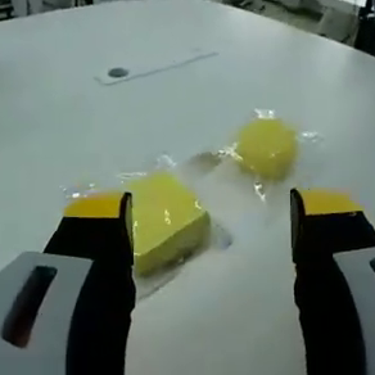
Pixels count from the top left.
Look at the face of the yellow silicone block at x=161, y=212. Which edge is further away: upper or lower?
The upper edge.
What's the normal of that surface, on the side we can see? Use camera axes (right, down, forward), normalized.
(0.04, -0.66, -0.75)
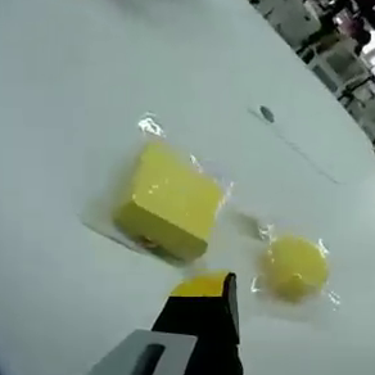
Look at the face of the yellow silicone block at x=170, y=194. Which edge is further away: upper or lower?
The upper edge.
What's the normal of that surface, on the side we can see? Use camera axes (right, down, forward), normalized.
(0.53, -0.48, -0.69)
